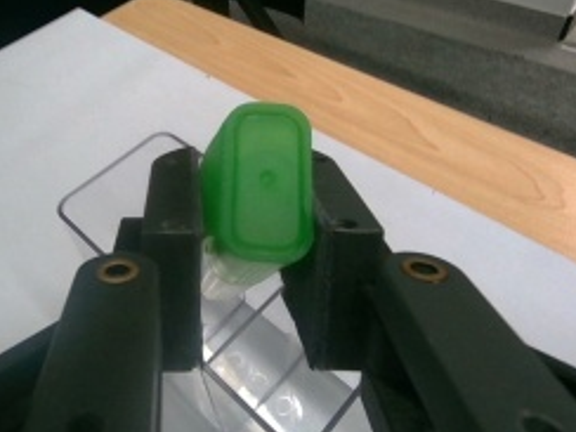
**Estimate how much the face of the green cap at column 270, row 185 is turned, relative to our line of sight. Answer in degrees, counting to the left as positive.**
-10

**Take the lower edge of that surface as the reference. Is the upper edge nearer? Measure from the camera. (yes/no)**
No

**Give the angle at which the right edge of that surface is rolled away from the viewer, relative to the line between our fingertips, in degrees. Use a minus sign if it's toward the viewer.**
1

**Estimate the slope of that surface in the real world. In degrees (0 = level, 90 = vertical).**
28 deg

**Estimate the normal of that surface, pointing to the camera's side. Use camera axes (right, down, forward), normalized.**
[0.20, -0.21, -0.96]

